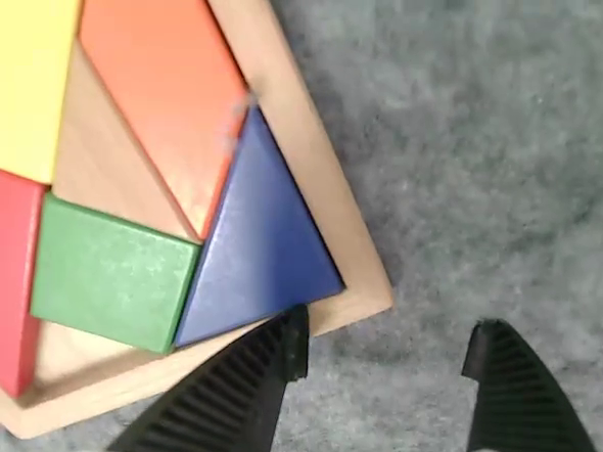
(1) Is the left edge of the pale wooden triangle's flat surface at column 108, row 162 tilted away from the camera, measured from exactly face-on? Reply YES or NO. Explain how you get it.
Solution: Normal (right, down, forward): (-0.09, 0.37, -0.92)
Result: YES
